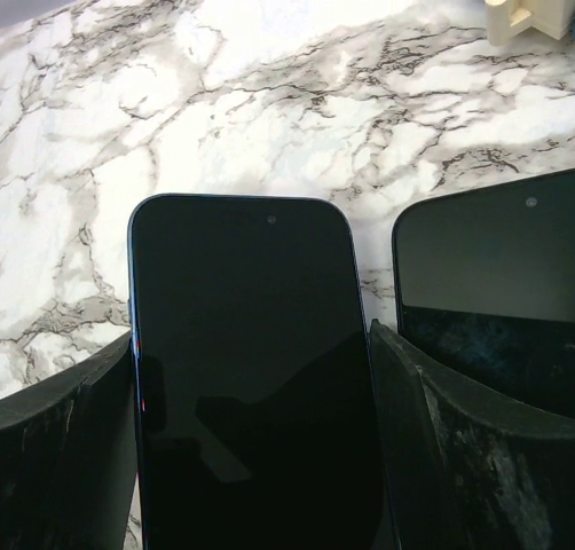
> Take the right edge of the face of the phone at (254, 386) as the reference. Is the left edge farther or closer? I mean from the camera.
Closer
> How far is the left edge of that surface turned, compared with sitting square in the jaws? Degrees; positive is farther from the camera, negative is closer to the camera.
-17
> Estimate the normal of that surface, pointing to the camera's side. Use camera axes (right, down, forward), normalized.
x=0.30, y=-0.26, z=-0.92
